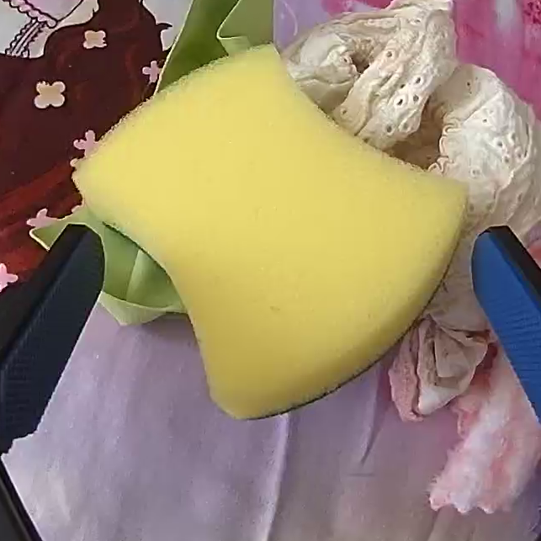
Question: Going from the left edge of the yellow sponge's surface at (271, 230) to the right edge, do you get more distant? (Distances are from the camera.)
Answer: No

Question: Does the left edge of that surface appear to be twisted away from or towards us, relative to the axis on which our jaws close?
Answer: Away

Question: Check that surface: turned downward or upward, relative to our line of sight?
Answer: Up

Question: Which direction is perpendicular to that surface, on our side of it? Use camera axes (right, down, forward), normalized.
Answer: (-0.19, -0.39, -0.90)

